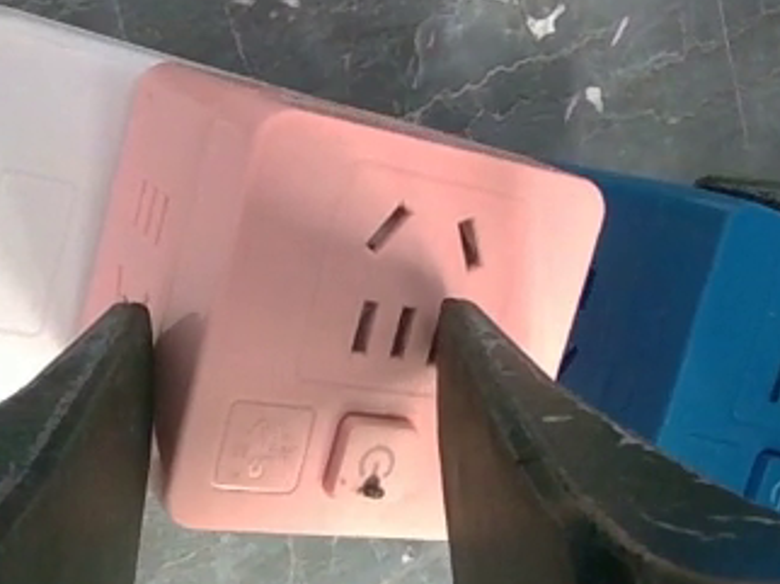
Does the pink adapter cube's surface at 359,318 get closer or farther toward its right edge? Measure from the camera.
Farther
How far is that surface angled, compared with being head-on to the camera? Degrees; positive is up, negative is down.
-20
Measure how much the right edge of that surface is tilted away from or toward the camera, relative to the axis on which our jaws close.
Away by 22°
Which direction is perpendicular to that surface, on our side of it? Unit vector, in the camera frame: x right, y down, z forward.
[0.45, 0.29, -0.84]
